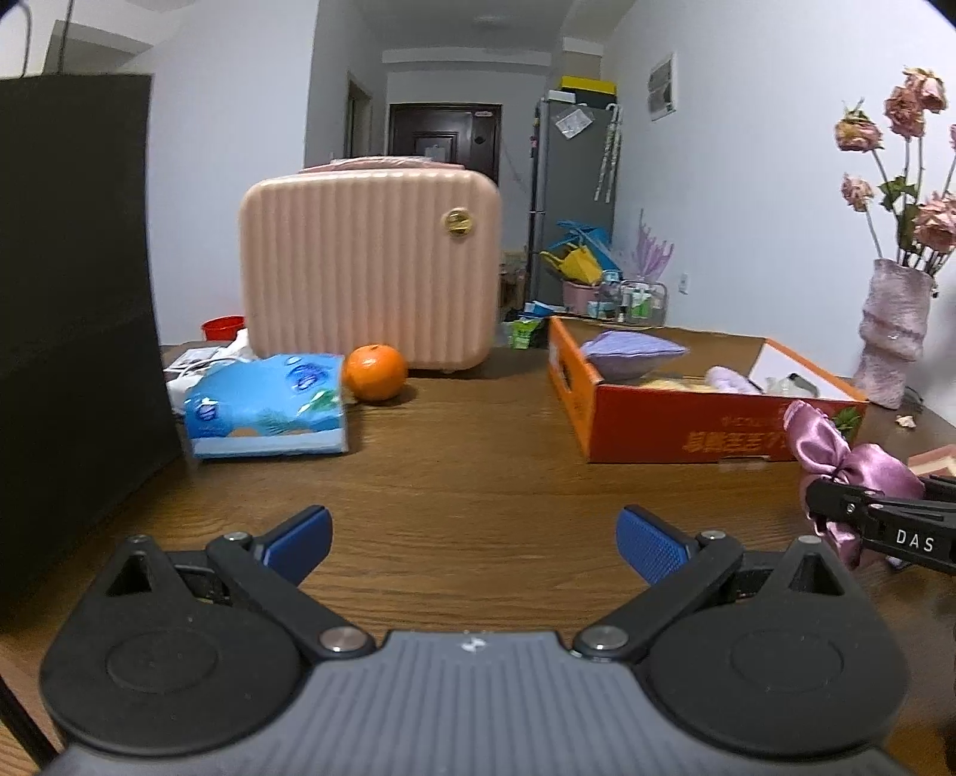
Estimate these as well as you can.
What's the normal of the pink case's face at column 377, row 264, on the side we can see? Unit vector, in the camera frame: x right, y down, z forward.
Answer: x=0.03, y=0.38, z=-0.92
